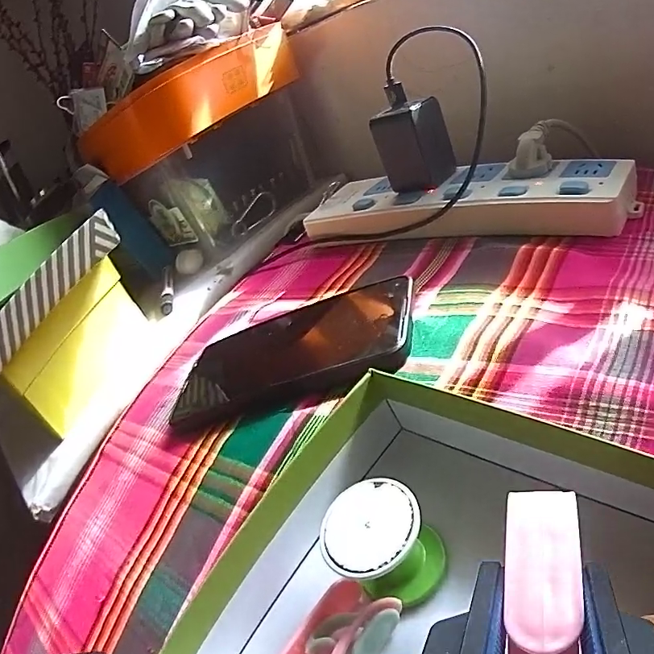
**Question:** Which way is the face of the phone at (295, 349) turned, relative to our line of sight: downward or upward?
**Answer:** Upward

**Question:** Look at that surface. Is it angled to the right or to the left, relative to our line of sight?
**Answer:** To the left

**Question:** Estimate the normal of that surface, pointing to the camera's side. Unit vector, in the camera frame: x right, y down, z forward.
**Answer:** [-0.44, -0.75, -0.48]

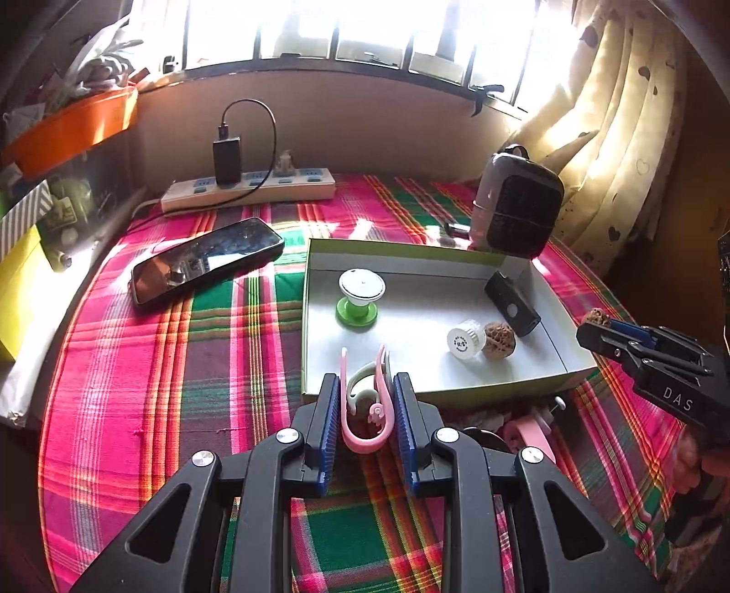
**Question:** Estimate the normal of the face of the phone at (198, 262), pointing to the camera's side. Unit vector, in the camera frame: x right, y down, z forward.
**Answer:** [0.14, -0.72, -0.68]

